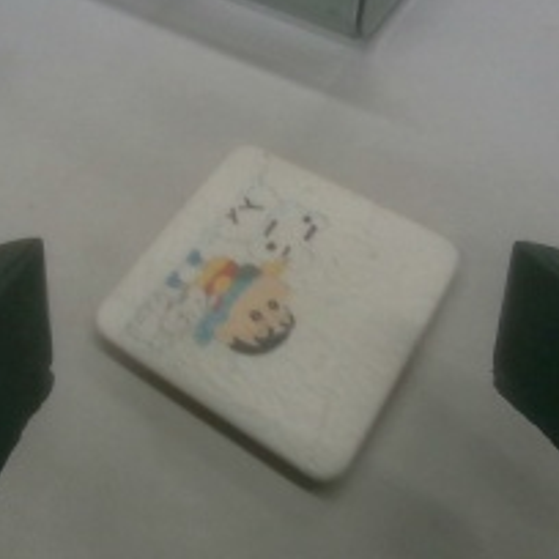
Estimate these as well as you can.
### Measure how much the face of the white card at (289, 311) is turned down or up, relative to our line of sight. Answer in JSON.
{"direction": "up", "degrees": 22}

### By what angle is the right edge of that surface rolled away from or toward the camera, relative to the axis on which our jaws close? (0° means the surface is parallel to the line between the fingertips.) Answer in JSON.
{"direction": "toward", "degrees": 6}

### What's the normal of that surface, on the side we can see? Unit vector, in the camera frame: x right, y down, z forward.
(0.00, -0.42, -0.91)

